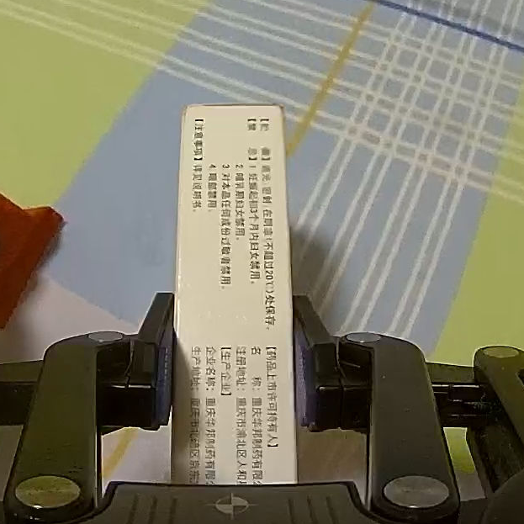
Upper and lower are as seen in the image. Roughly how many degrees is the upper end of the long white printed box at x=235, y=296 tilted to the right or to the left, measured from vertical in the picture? 1° left.
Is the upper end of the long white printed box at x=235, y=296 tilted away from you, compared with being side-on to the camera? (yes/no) Yes.
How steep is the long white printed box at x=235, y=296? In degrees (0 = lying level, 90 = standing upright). 3°.
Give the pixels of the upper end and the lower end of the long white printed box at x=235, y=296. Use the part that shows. x=233, y=105 and x=237, y=485
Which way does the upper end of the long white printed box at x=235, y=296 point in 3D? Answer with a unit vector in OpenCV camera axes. [-0.03, -0.95, 0.31]
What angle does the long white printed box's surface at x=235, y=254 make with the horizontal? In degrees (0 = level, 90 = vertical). 6°.
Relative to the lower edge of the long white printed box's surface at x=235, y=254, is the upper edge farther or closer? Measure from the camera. Farther.
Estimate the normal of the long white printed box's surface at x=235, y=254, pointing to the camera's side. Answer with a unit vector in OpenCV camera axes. [0.02, -0.33, -0.95]
